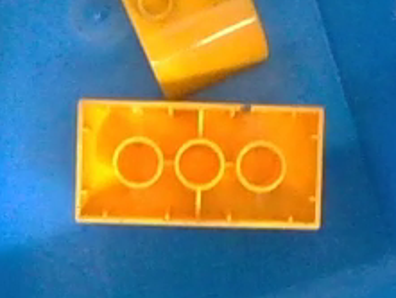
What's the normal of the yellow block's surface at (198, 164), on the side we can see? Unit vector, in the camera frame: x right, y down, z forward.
(-0.04, 0.01, -1.00)
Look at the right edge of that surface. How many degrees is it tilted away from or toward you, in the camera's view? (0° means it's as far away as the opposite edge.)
2 deg toward
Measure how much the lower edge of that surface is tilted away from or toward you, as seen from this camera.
2 deg away
